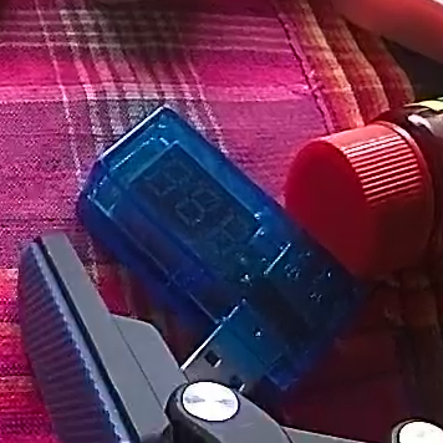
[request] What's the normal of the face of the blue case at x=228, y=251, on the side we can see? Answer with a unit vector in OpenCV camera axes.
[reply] (0.30, -0.31, -0.90)
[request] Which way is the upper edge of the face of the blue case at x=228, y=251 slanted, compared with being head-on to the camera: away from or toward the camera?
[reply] away from the camera
